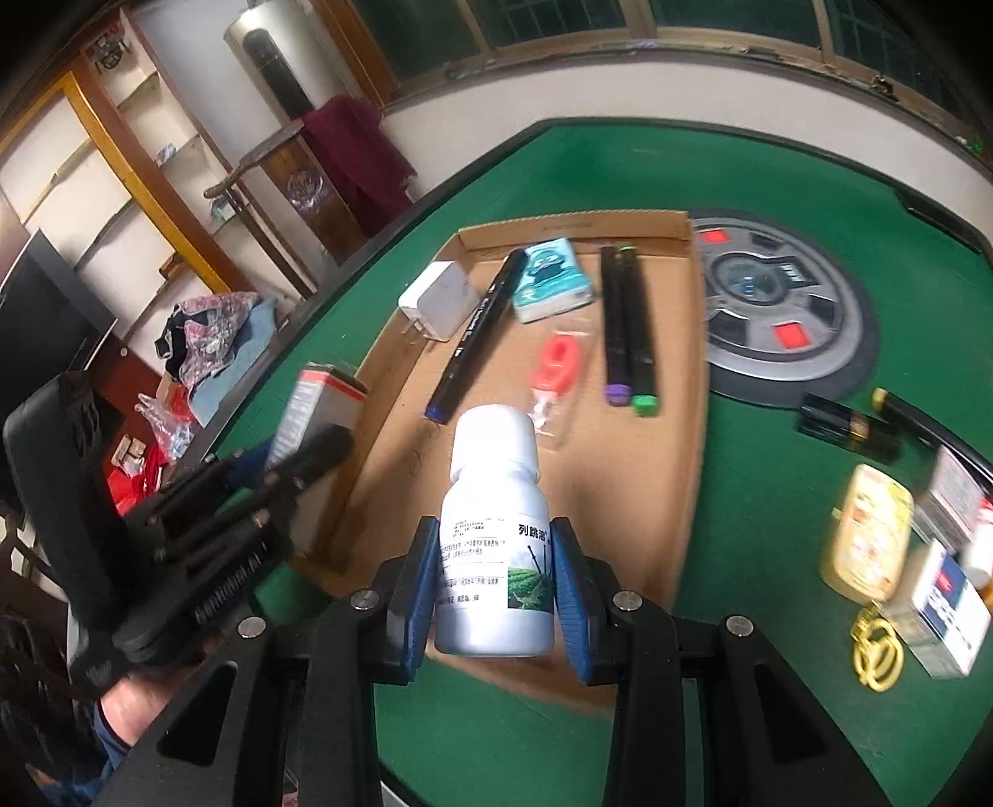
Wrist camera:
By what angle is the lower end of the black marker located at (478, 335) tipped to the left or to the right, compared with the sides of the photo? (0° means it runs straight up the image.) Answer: 27° to the left
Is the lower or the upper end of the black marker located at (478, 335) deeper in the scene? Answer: the upper end
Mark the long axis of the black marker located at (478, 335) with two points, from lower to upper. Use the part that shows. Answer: (435, 423) and (523, 249)
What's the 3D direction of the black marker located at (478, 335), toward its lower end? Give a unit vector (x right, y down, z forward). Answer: x=-0.39, y=0.87, z=-0.29
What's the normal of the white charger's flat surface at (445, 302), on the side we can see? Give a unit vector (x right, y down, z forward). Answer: x=0.71, y=0.25, z=-0.66
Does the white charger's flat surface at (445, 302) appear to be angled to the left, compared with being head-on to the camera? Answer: nope
